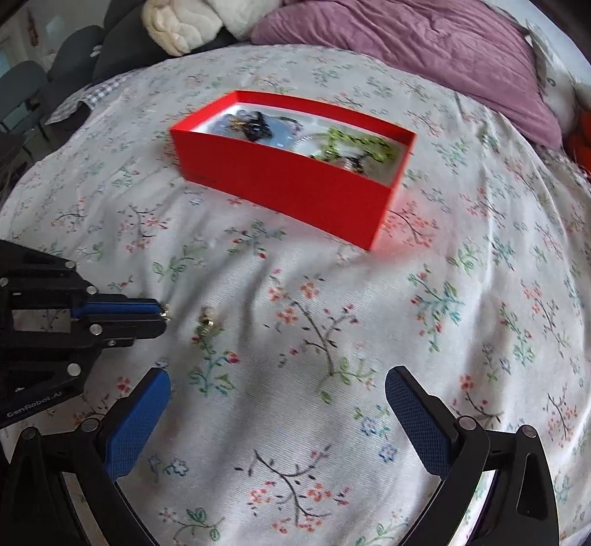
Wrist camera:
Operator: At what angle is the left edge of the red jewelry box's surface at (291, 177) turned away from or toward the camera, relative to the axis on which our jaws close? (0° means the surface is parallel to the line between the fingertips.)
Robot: 31° away from the camera
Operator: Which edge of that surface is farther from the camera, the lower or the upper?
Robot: the lower edge
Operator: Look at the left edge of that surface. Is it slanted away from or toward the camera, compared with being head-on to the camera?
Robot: away from the camera
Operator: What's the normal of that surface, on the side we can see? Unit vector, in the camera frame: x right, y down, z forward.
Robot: x=-0.49, y=0.72, z=-0.49
